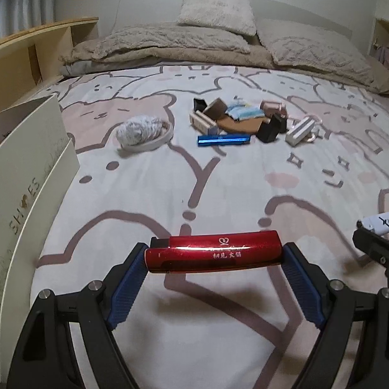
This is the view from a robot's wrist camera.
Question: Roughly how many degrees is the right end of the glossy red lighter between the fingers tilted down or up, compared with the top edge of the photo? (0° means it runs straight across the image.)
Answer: Up by 5°

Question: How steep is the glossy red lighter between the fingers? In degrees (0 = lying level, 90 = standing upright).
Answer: 0°

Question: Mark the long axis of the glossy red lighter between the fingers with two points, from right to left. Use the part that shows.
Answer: x=282, y=245 and x=143, y=257

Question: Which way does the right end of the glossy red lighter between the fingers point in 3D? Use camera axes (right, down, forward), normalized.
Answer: (1.00, -0.06, -0.01)

